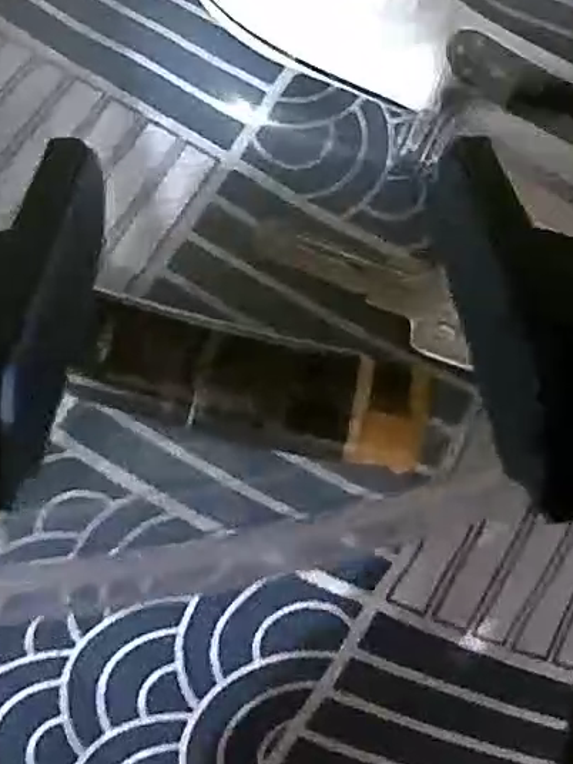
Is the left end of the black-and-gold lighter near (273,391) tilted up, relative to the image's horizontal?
yes
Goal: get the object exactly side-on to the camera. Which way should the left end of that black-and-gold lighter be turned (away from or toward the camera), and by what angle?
turn it 6° away from the camera
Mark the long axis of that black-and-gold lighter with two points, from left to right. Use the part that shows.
(85,333) and (465,435)
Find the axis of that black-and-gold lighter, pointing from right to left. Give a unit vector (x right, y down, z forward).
(-0.96, -0.27, -0.12)
